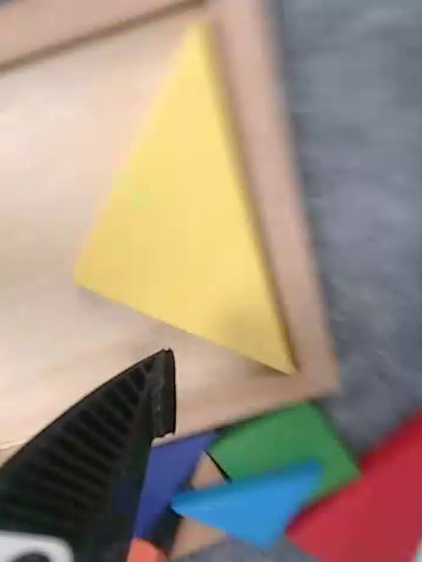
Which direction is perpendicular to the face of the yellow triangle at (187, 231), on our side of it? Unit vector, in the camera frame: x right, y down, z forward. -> x=0.00, y=0.33, z=-0.94
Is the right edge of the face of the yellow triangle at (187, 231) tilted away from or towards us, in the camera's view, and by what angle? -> 2 deg towards us.
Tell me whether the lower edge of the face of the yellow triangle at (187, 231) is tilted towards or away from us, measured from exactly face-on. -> Away from us.
